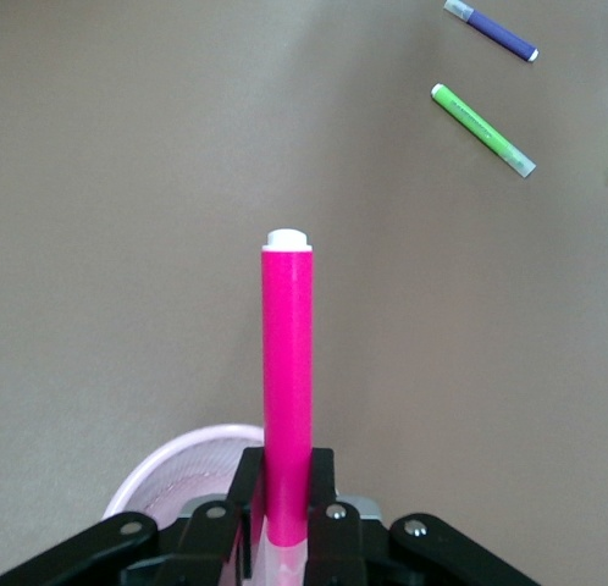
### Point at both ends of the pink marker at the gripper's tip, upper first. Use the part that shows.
<290, 230> and <286, 546>

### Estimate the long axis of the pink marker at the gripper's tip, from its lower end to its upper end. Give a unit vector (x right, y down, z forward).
x=0.02, y=-0.98, z=-0.22

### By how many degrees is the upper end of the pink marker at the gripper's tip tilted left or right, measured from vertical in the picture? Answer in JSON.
{"direction": "right", "degrees": 1}

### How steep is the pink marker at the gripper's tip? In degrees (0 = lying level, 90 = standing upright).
41 deg.

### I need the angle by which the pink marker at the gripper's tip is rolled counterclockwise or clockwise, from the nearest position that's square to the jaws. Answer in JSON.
{"direction": "clockwise", "degrees": 3}

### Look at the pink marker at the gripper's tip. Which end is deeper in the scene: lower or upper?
Lower.

